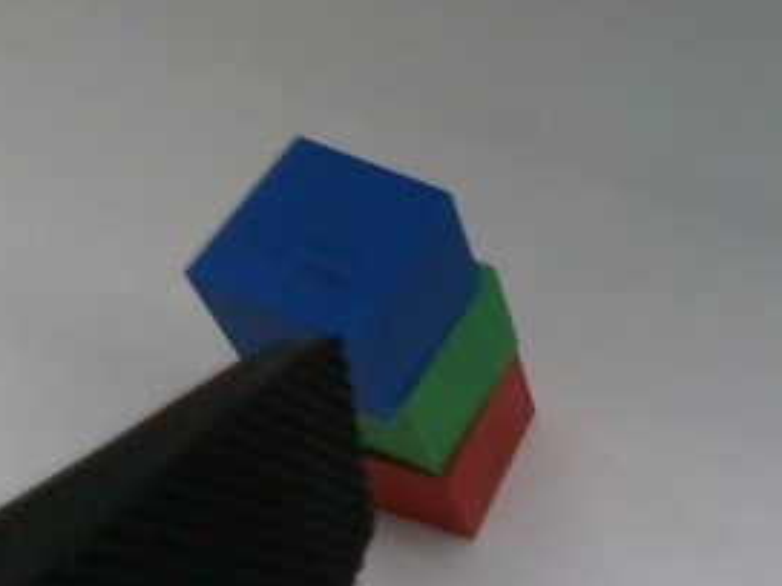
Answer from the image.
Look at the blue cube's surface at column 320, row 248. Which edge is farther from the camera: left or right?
Left
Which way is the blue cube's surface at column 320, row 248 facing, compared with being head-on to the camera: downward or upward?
Up
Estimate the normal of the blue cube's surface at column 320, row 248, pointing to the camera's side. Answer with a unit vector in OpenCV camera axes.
x=-0.21, y=-0.47, z=-0.86
